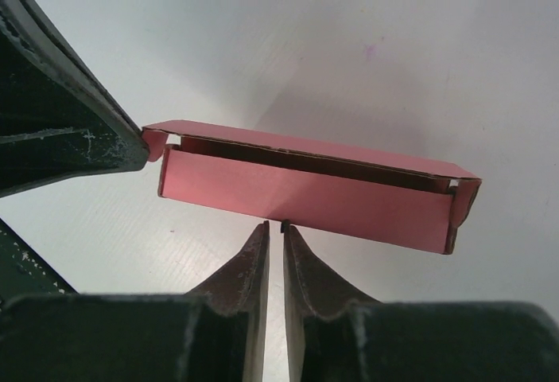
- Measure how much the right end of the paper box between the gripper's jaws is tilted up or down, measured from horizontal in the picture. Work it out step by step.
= Ends: right x=474, y=212; left x=139, y=156
Result: 10° down
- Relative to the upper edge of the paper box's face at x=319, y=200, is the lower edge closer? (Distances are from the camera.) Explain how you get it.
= Normal (right, down, forward): x=-0.23, y=0.24, z=-0.94
Result: No
